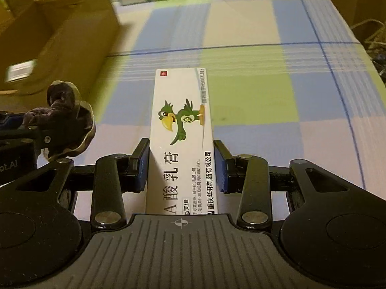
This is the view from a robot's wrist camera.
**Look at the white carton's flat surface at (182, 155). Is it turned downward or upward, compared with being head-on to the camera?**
up

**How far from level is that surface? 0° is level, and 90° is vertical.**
10 deg

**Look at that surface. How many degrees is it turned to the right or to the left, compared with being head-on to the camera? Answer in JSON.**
{"direction": "left", "degrees": 3}

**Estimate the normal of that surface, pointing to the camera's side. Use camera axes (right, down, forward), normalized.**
(-0.01, -0.44, -0.90)

